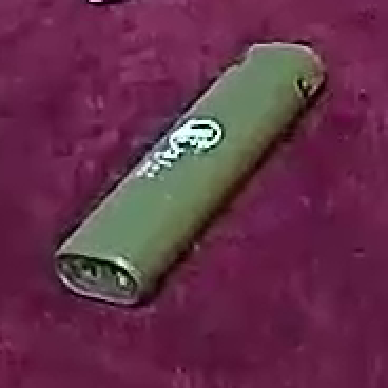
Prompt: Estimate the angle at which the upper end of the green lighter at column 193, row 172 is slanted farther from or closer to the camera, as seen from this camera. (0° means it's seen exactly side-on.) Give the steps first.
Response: Ends: upper column 309, row 46; lower column 80, row 299
Axis, lower to upper (right, down, forward): [0.51, -0.58, 0.64]
Result: 41 degrees farther from the camera.

